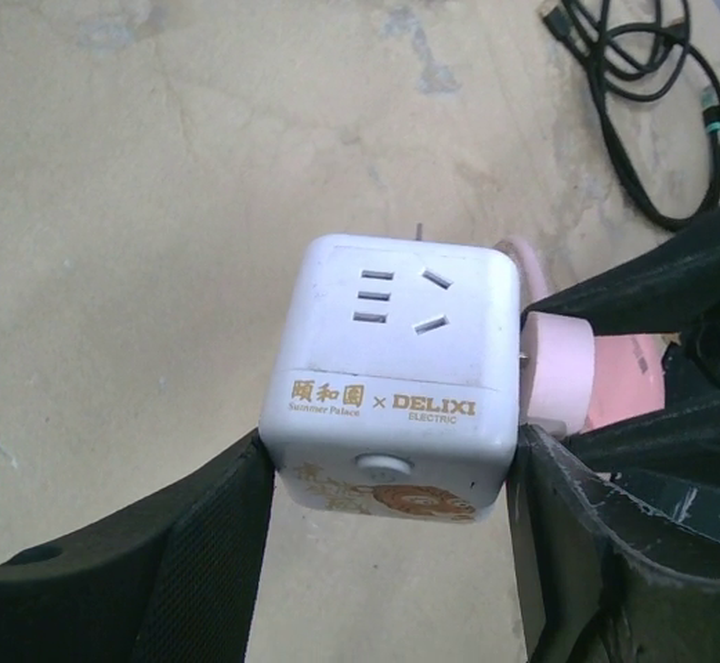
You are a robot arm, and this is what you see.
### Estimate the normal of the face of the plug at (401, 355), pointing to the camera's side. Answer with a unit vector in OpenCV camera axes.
(-0.04, -0.55, -0.83)

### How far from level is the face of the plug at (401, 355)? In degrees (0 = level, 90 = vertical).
36°.

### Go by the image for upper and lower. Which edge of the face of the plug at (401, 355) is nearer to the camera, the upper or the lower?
The lower edge.

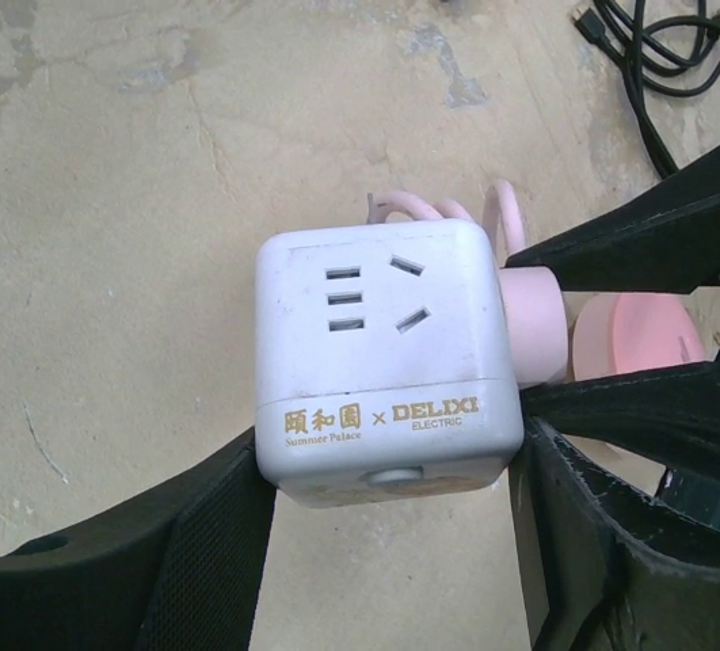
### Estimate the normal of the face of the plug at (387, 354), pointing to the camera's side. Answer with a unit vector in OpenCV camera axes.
(-0.06, -0.42, -0.90)

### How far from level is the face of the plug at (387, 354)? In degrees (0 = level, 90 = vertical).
26°.

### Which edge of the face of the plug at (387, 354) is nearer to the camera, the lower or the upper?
The lower edge.

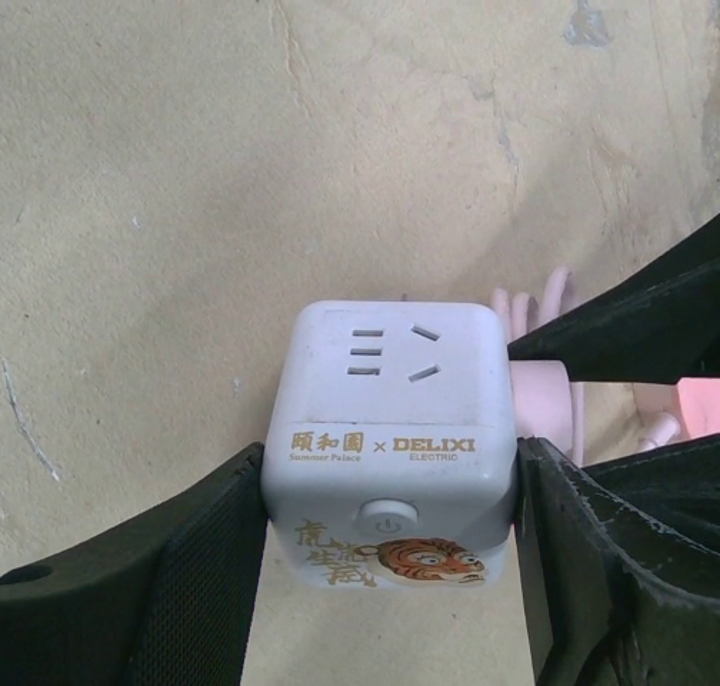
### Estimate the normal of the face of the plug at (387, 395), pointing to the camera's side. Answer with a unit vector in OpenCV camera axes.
(-0.09, -0.65, -0.76)

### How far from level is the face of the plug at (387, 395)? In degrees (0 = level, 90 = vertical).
50°.

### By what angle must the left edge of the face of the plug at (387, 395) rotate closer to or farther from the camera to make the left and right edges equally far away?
Turn it closer to the camera by 4°.

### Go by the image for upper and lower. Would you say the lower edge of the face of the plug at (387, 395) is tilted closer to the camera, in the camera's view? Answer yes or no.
Yes.

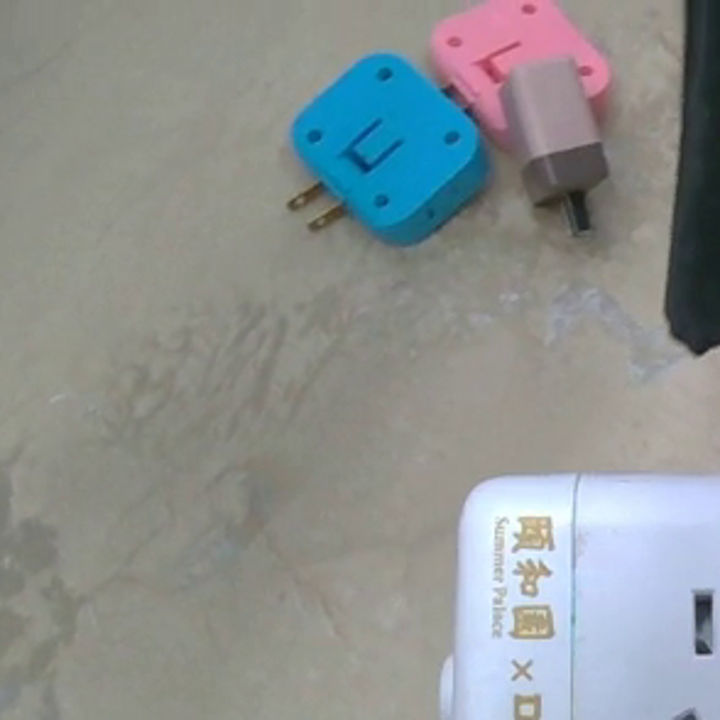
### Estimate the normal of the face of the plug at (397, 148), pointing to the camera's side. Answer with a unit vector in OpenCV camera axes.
(-0.39, -0.36, -0.85)

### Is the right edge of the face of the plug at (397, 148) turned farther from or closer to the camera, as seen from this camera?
Closer to the camera.

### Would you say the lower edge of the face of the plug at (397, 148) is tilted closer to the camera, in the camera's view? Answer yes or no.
Yes.

